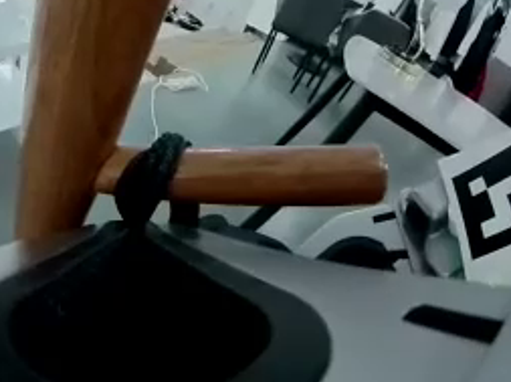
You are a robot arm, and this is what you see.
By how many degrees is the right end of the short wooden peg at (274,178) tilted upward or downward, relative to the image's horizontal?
up by 1°
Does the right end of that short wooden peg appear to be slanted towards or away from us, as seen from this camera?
away
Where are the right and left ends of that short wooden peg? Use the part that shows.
(387,172) and (169,177)
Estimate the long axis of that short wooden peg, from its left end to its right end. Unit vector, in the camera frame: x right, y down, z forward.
[0.95, -0.02, 0.30]
